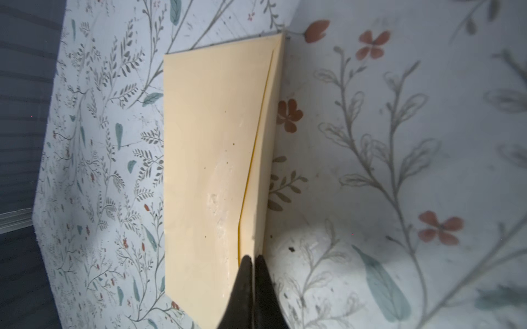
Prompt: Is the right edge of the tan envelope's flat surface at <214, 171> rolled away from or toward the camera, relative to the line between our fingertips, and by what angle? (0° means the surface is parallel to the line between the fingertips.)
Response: Toward the camera by 34 deg

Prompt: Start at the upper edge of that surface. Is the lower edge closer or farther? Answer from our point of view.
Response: Farther

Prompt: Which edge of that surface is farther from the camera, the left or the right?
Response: The left edge

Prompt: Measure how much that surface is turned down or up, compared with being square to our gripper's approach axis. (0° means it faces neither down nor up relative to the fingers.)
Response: Up by 19 deg

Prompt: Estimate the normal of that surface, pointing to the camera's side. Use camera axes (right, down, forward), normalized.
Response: (-0.51, 0.13, -0.85)

